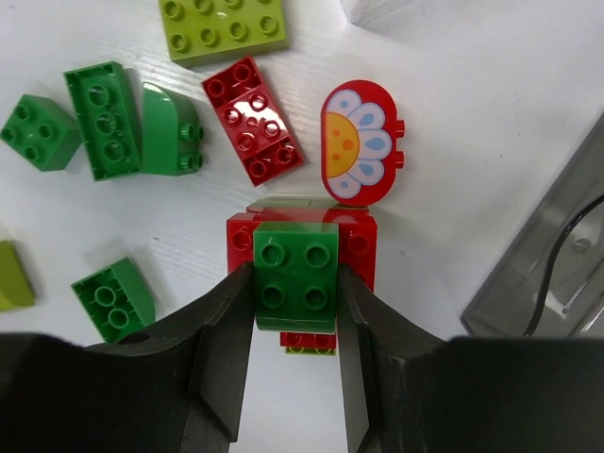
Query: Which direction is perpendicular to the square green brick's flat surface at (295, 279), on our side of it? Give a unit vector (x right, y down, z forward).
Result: x=-0.09, y=0.12, z=-0.99
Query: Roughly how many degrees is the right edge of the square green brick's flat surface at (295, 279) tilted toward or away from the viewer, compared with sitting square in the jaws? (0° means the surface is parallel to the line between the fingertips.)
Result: 3 degrees toward
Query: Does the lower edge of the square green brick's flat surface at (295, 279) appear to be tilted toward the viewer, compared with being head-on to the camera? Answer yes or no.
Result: no
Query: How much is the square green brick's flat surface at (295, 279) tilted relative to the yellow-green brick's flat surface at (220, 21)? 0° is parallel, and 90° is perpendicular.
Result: 3 degrees
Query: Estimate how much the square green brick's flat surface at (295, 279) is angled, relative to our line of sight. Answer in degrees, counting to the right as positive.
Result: -6
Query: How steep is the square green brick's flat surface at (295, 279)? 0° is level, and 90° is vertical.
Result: 5 degrees
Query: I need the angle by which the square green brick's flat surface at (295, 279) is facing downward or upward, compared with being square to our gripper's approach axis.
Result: 43 degrees up
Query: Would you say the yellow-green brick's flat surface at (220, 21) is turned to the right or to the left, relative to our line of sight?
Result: left
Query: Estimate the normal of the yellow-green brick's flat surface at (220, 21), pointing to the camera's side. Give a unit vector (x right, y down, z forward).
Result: x=-0.08, y=0.18, z=-0.98
